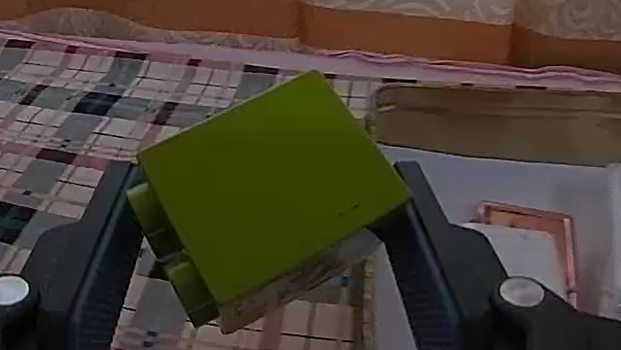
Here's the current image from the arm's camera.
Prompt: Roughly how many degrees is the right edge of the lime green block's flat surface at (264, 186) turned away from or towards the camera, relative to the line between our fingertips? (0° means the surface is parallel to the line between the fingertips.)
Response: towards by 1 degree

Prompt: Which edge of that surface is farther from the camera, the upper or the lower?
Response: upper

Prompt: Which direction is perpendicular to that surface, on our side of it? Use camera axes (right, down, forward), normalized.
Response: x=0.06, y=-0.41, z=-0.91

